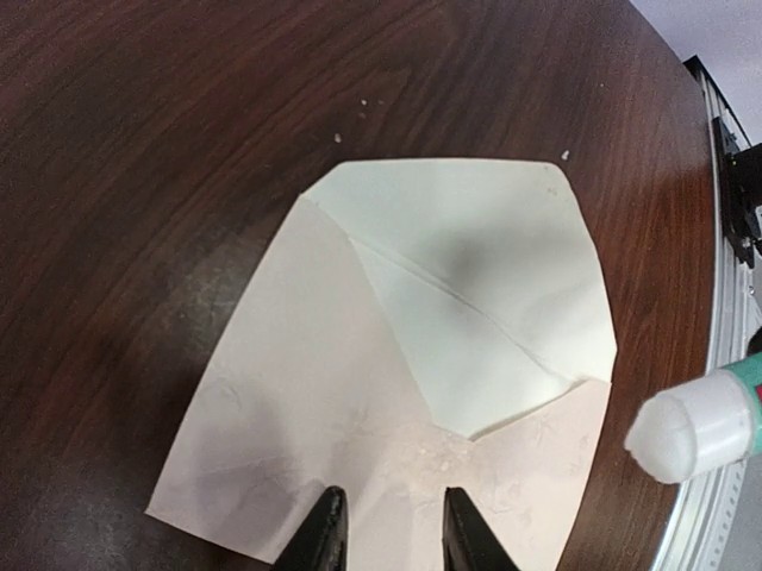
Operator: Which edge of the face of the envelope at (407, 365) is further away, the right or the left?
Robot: The right edge
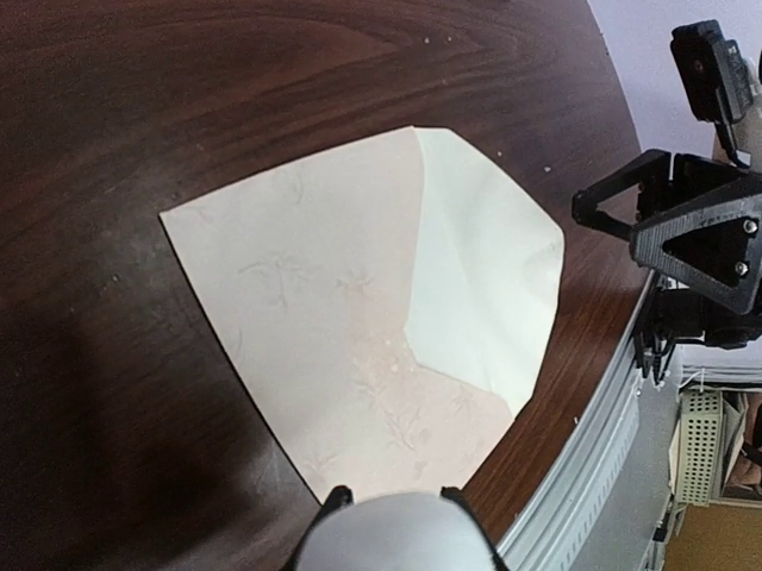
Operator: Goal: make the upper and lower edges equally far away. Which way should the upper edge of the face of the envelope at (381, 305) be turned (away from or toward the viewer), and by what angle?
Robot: Turn it toward the viewer by 2°
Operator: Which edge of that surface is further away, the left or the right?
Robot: The right edge
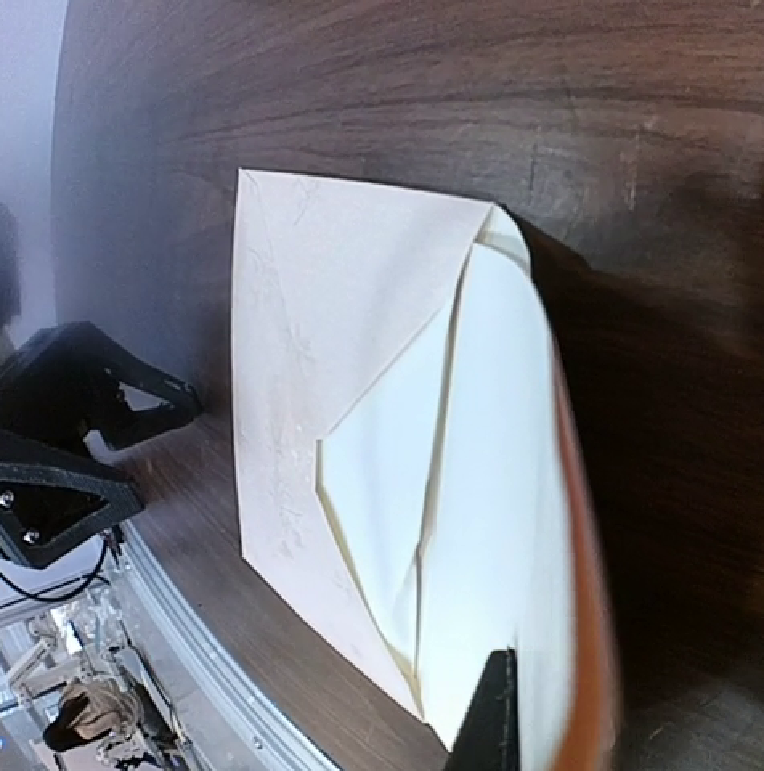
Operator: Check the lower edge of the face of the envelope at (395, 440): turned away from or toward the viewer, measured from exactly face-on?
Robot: Away from the viewer
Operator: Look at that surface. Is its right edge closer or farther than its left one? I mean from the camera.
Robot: Closer
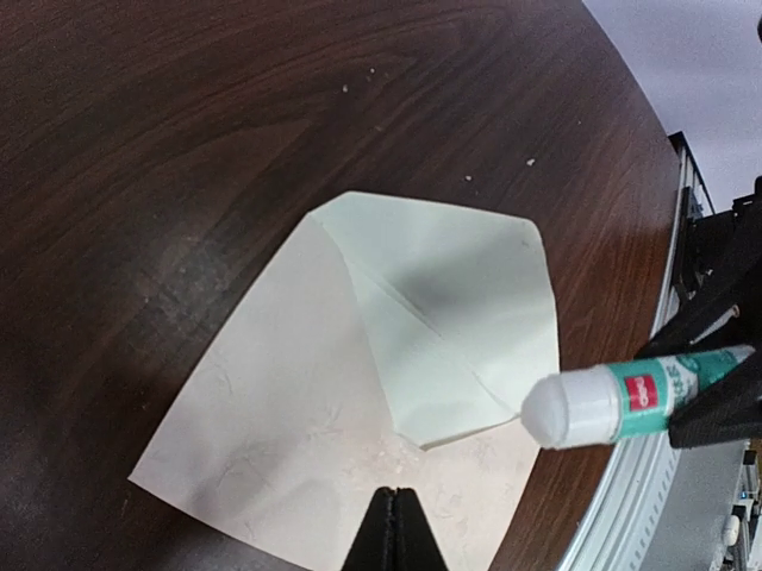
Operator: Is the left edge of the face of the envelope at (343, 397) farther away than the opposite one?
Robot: No
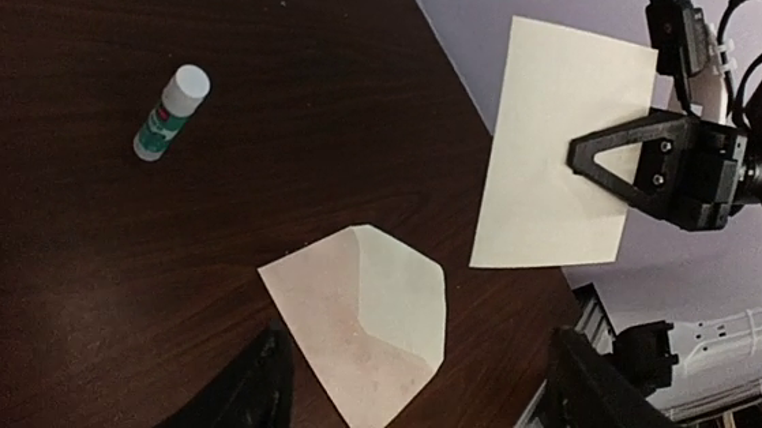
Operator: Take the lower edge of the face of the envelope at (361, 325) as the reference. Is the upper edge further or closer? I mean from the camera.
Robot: Further
